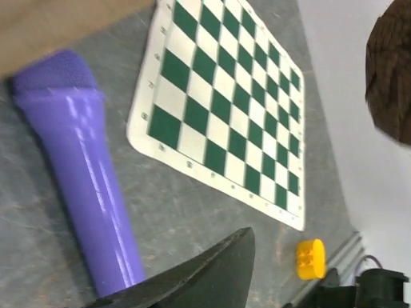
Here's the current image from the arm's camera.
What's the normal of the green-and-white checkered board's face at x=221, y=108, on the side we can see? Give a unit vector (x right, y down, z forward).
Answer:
[0.74, -0.23, -0.64]
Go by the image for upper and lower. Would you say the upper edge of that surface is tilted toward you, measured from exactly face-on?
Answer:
no
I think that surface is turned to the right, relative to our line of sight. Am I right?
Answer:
yes
